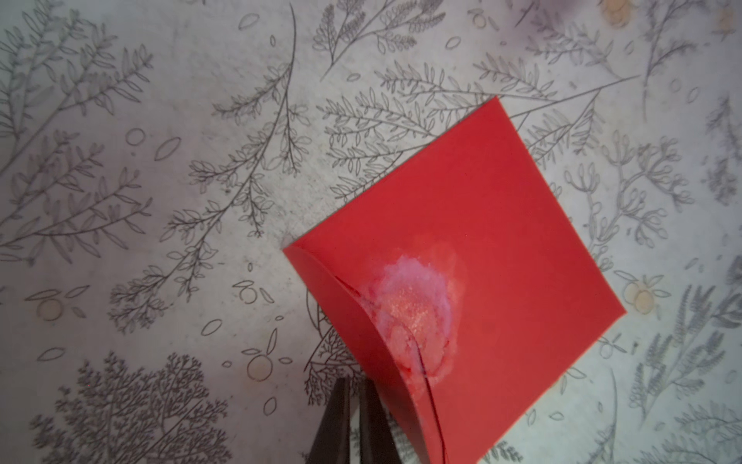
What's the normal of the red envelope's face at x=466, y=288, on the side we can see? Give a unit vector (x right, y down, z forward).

(0.19, -0.06, -0.98)

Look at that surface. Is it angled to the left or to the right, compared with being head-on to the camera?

right

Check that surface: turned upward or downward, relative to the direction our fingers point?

up

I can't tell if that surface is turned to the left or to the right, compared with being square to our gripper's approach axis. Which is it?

right

